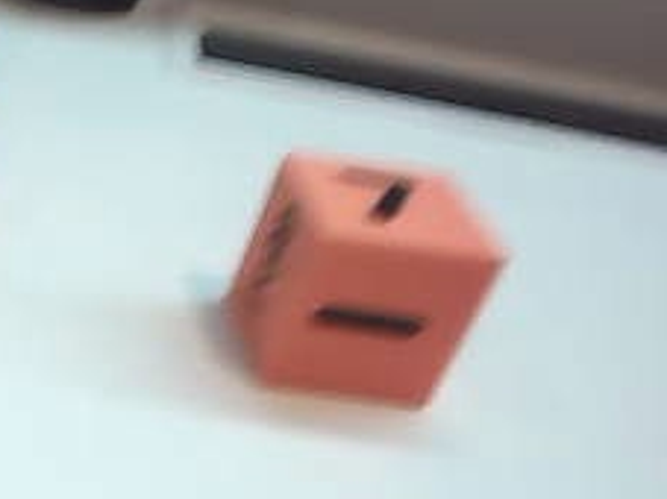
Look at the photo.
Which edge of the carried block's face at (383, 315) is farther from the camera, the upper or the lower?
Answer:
Lower.
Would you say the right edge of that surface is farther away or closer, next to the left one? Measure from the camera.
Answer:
Farther away.
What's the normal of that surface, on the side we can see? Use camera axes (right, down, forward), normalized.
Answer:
[0.27, 0.50, -0.82]
